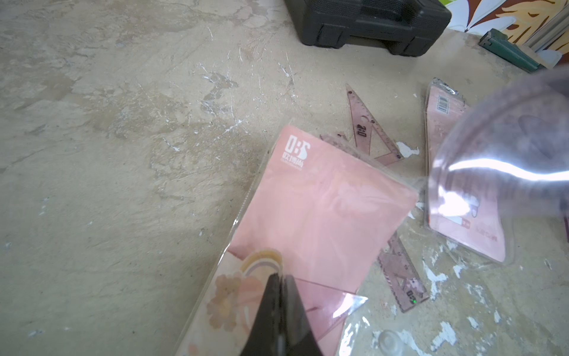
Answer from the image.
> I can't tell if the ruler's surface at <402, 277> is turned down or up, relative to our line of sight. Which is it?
up
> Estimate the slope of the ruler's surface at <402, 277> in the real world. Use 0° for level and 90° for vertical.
1 deg
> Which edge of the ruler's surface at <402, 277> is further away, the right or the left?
the right edge
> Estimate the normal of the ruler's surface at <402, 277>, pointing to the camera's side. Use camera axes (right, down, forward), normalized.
[0.21, -0.46, -0.86]
